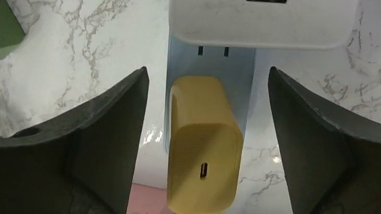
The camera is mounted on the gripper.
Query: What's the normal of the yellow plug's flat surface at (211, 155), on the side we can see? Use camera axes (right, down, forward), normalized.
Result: (0.05, 0.52, -0.85)
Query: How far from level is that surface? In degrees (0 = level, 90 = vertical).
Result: 28°.
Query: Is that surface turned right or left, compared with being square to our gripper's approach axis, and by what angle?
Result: Right by 7°.
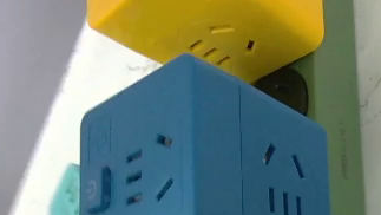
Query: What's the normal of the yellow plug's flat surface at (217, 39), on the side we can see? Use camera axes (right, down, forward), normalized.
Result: (0.00, 0.85, -0.52)
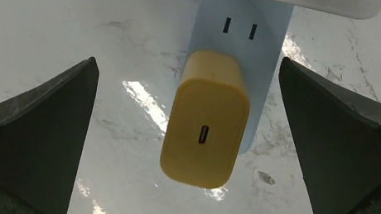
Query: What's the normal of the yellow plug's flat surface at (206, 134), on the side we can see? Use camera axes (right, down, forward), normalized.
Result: (-0.05, 0.40, -0.91)
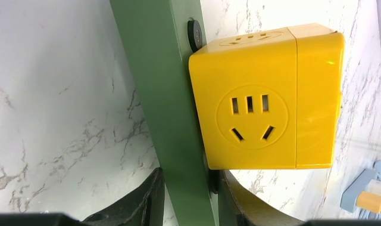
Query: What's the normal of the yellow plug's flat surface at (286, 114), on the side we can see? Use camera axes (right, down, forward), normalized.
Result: (-0.27, 0.40, -0.88)
